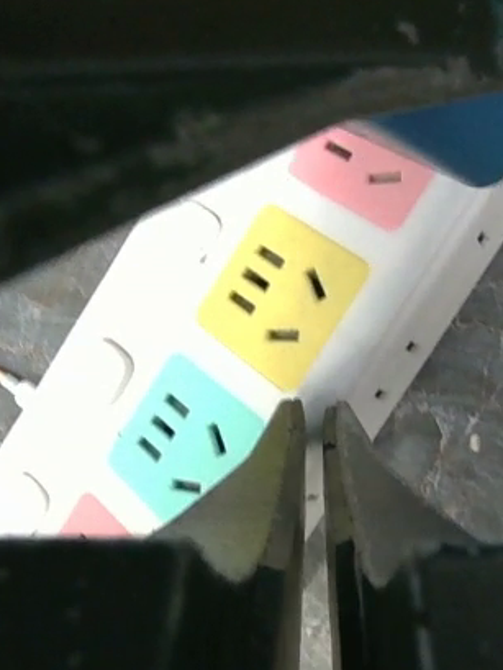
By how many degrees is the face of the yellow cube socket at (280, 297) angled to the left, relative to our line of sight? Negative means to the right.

28

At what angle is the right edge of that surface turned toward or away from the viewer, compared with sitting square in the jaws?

24° toward the viewer

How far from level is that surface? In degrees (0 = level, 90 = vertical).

1°

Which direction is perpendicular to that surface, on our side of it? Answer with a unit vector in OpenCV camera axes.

(-0.49, -0.14, -0.86)

